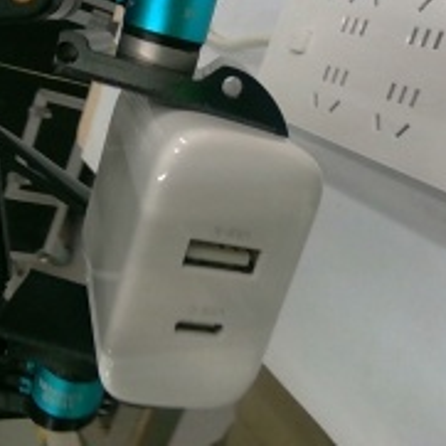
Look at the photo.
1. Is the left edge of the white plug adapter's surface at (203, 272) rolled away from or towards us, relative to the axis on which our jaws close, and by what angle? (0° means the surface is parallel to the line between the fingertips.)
10 deg towards us
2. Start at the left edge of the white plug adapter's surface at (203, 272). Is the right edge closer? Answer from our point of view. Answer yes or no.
no
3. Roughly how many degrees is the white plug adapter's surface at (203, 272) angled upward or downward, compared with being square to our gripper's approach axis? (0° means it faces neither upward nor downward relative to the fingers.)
1 deg downward
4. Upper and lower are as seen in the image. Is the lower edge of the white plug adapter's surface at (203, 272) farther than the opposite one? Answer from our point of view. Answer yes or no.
yes
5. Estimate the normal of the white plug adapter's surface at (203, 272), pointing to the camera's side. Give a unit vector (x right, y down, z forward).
[0.24, 0.44, -0.87]
